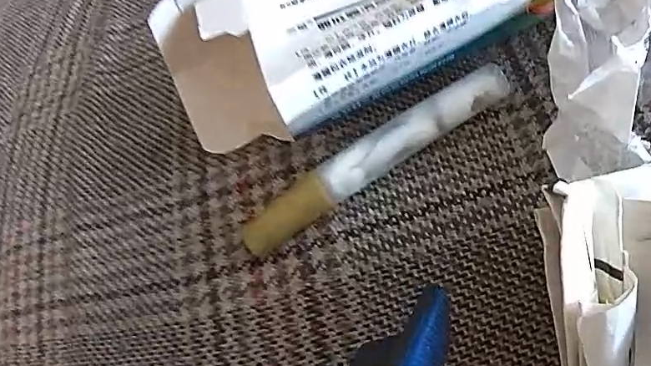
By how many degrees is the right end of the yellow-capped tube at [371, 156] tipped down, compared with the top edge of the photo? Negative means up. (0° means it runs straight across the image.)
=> -34
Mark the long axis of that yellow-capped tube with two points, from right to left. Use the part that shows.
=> [503, 73] and [244, 245]
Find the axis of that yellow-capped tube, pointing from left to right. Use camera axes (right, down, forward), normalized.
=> x=0.83, y=-0.55, z=0.02
